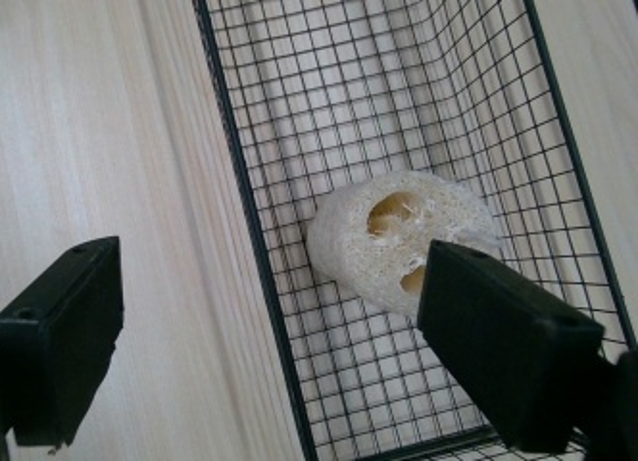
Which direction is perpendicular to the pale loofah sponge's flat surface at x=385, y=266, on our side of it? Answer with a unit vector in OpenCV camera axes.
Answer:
(0.00, 0.08, -1.00)
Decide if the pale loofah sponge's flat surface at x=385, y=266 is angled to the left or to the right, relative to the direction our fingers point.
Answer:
left
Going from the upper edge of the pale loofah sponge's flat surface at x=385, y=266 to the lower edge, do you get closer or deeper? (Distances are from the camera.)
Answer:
deeper
